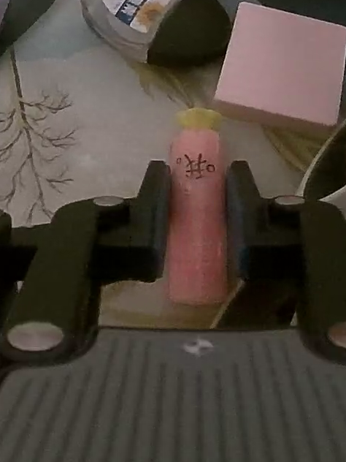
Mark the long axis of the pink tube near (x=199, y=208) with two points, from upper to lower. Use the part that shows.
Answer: (x=195, y=108) and (x=202, y=307)
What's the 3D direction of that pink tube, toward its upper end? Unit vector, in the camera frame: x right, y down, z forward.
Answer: x=-0.03, y=-1.00, z=0.08
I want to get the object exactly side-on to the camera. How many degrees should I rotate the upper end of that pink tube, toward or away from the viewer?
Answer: Turn it toward the viewer by 7 degrees
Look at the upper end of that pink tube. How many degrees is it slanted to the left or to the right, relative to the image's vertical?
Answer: Left by 2 degrees
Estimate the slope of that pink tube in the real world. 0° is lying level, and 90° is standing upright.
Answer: 8 degrees
